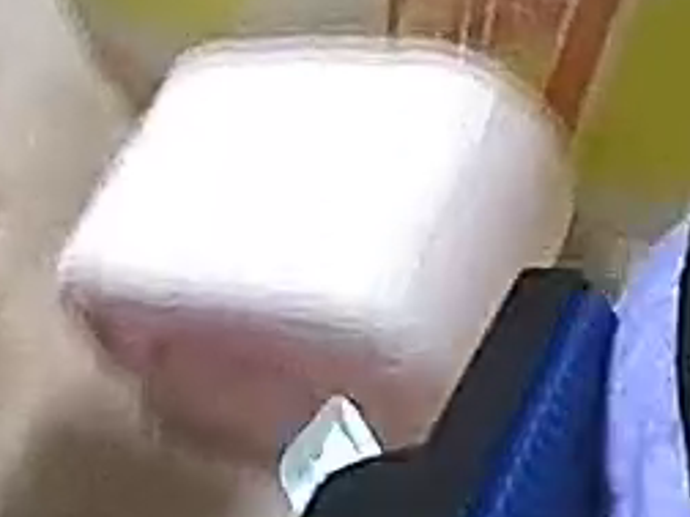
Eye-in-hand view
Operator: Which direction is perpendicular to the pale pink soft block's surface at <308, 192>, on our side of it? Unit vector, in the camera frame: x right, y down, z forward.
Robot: x=-0.33, y=-0.57, z=-0.76
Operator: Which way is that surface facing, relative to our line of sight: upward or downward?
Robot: Up.
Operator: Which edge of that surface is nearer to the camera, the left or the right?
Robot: Right.
